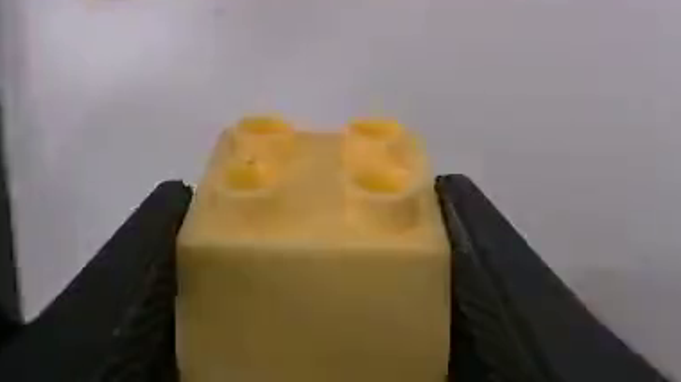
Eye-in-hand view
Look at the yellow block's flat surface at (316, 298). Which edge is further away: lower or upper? the lower edge
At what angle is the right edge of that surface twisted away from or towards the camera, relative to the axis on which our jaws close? 0°
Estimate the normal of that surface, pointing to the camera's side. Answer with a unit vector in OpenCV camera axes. [0.02, 0.43, -0.90]
